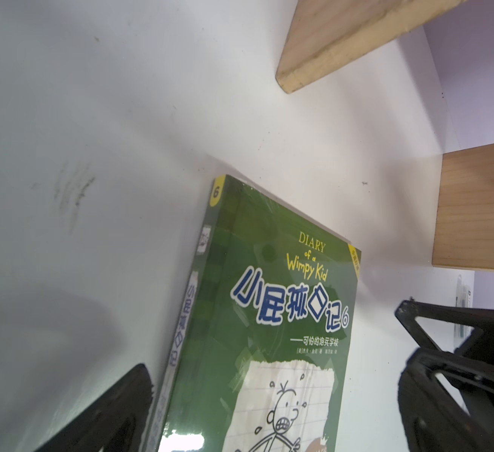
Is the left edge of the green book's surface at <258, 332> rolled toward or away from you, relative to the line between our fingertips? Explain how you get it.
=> Normal (right, down, forward): [0.60, -0.03, -0.80]
Line between the fingertips: [0.99, -0.01, -0.11]
Result: toward me
